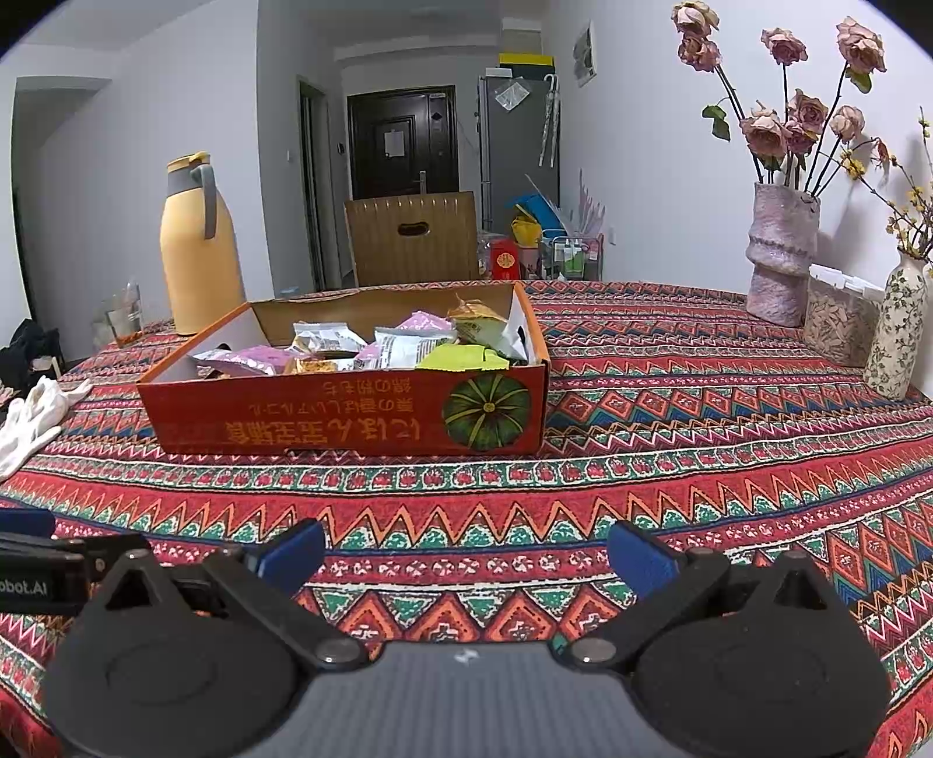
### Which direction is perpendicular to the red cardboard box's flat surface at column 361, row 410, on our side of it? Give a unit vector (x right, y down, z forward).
(-0.02, 0.49, -0.87)

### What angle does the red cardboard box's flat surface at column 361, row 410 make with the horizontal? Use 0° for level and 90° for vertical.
86°.

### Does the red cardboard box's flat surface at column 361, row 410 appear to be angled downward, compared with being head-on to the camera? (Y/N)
Y

